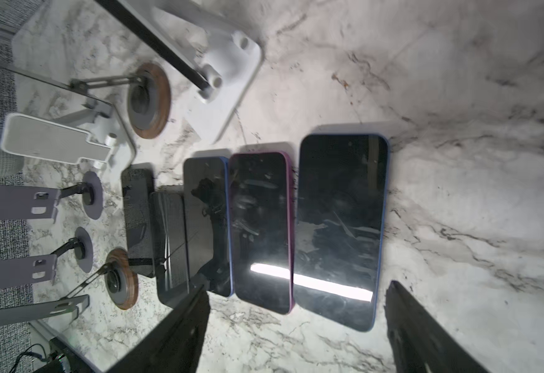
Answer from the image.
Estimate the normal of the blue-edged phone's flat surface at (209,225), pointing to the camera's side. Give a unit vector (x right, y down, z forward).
[-0.53, 0.10, -0.84]
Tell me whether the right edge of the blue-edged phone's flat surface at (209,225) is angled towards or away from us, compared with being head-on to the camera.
towards
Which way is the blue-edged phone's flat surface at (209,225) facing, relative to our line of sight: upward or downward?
down
